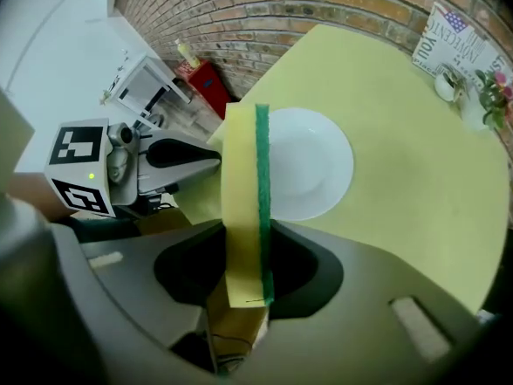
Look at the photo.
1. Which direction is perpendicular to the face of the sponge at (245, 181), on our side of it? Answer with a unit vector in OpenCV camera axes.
[0.04, 0.01, -1.00]
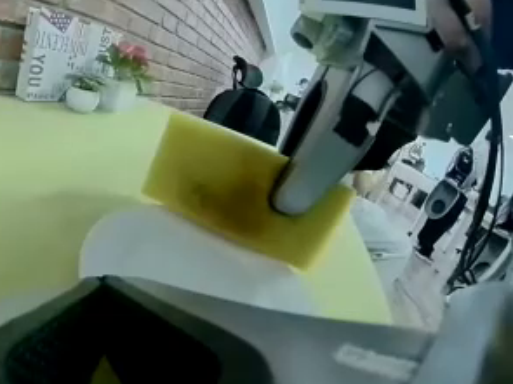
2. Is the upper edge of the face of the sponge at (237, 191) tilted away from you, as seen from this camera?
no
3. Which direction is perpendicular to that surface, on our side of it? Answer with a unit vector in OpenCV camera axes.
[0.05, 0.30, -0.95]
